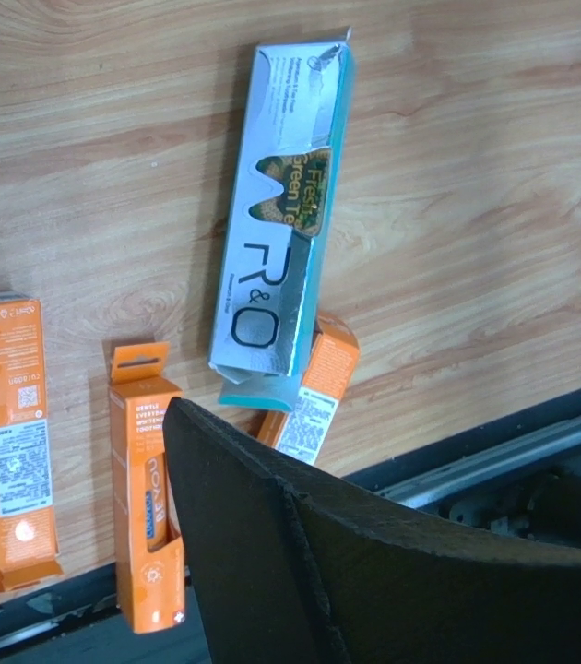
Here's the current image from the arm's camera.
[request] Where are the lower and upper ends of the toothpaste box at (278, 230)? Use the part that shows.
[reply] (252, 408) and (305, 30)
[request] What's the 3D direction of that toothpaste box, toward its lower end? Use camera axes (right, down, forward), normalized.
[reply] [-0.13, 0.99, 0.09]
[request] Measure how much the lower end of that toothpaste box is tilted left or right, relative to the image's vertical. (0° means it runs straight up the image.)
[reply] Left by 8°.
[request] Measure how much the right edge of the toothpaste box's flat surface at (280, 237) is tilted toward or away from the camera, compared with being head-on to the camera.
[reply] Toward by 1°.
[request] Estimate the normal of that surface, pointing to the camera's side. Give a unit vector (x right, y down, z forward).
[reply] [-0.01, 0.09, -1.00]
